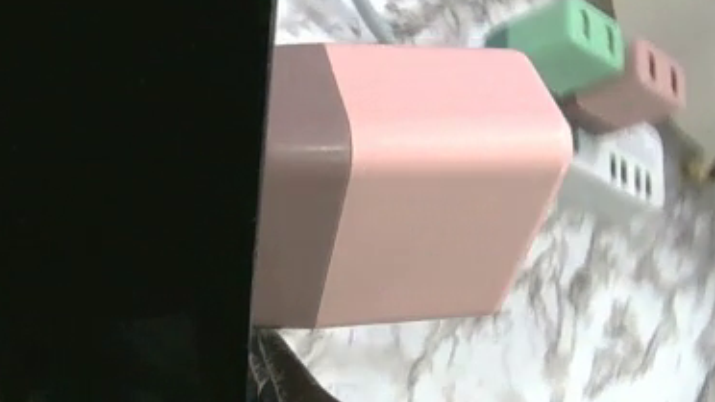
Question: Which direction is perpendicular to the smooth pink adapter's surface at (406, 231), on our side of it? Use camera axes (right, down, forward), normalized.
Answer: (0.26, 0.65, -0.72)

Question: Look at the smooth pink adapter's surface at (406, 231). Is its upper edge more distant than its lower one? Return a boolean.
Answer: False

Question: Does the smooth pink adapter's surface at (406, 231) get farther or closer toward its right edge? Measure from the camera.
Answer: Farther

